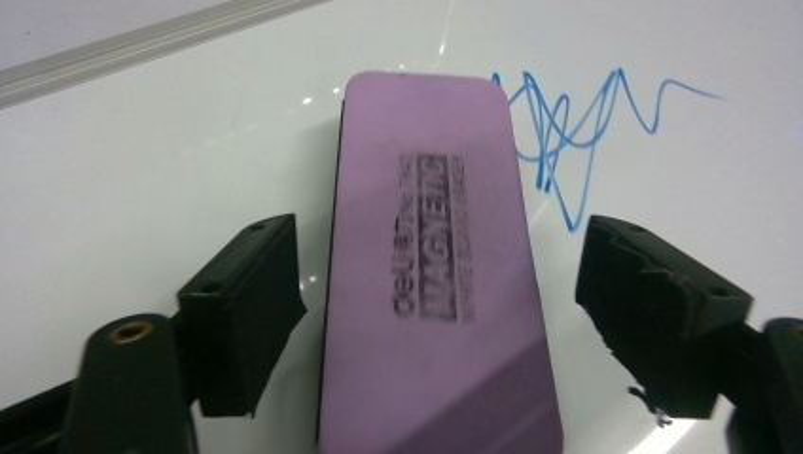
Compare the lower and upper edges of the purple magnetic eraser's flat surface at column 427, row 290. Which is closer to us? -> The lower edge.
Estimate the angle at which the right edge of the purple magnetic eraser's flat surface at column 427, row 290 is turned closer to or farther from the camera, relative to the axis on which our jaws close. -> 5° farther from the camera.
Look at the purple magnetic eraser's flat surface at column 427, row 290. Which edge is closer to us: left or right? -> The left edge.
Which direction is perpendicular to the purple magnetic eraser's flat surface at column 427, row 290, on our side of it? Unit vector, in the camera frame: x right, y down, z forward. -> x=0.10, y=-0.47, z=-0.88
